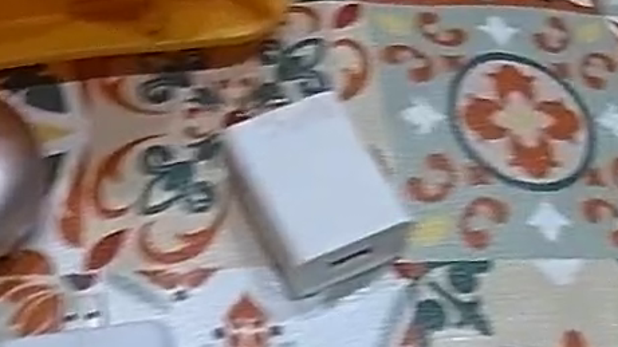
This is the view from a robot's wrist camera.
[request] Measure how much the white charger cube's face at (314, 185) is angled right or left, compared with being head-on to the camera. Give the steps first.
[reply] Normal (right, down, forward): [0.04, -0.52, -0.86]
Result: Right by 3 deg
